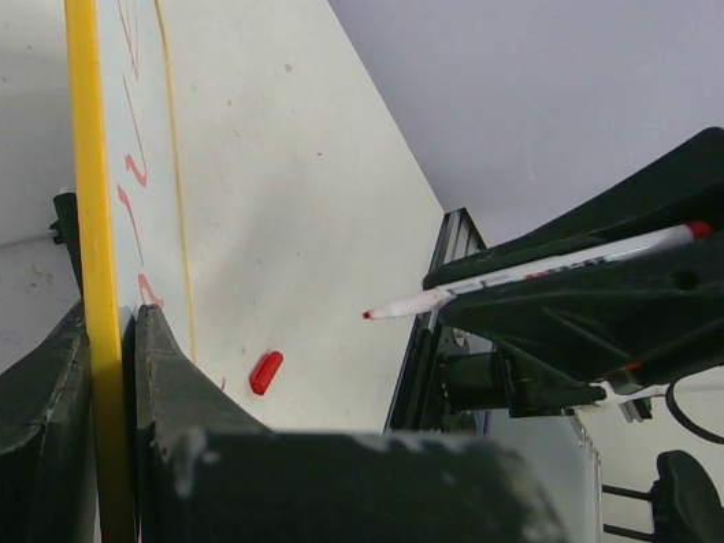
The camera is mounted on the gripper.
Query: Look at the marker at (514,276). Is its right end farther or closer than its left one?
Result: farther
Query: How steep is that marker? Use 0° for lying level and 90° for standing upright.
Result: 56 degrees
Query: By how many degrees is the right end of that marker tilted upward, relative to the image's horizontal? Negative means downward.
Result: 15
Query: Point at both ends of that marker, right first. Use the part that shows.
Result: (710,225) and (363,315)
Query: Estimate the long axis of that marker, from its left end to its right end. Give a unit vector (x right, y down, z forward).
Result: [0.95, -0.28, 0.13]
